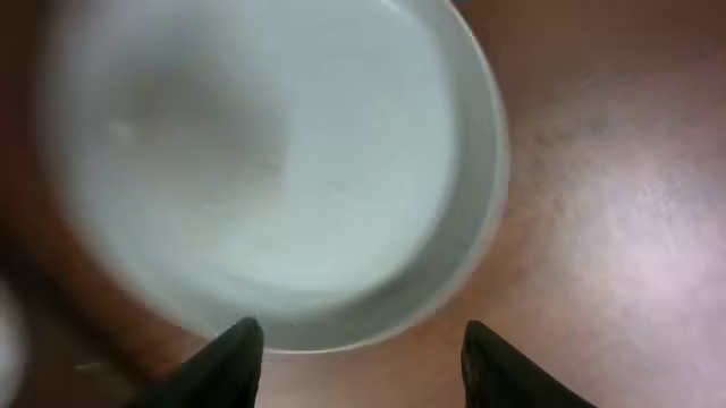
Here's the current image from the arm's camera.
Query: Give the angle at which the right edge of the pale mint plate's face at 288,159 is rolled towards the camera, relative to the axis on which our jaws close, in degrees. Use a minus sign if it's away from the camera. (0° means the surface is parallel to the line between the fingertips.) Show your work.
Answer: Normal (right, down, forward): x=-0.07, y=0.33, z=-0.94
Line between the fingertips: x=1.00, y=0.01, z=0.00
Result: 4
